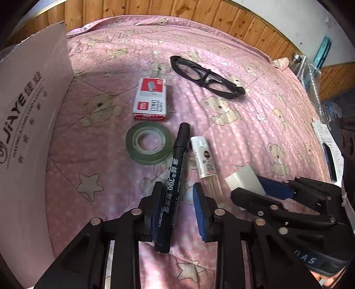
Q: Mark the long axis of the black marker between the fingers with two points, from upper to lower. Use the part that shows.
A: [185, 122] and [160, 252]
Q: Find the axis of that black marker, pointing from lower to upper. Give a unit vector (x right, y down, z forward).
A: [0.17, -0.82, 0.54]
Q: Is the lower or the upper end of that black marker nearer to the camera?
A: Lower
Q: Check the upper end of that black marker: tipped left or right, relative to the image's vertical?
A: Right
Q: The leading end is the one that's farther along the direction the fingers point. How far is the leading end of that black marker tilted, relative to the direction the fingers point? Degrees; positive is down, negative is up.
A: -44
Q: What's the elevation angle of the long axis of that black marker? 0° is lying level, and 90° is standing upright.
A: 2°
